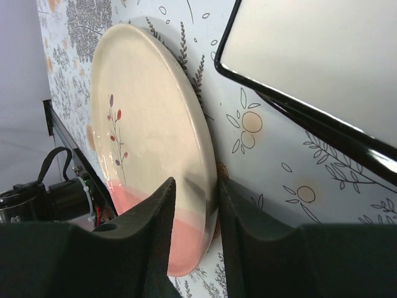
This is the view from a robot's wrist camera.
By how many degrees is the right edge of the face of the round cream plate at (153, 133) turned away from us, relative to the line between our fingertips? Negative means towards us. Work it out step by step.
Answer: Normal (right, down, forward): [-0.77, 0.21, -0.61]
Line between the fingertips: [1.00, 0.00, -0.01]
Result: -50
